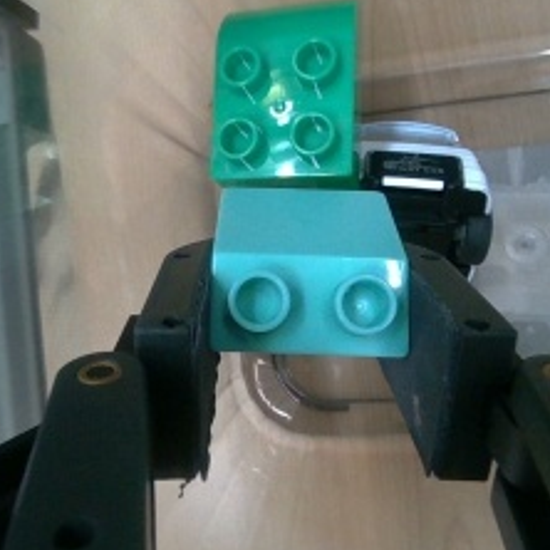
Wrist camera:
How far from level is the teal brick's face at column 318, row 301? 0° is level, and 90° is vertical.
12°
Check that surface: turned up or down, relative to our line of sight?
Down
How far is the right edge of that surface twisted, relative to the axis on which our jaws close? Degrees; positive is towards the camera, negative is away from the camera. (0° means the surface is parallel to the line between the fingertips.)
3
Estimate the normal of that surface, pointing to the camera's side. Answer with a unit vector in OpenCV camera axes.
(0.00, 0.23, -0.97)
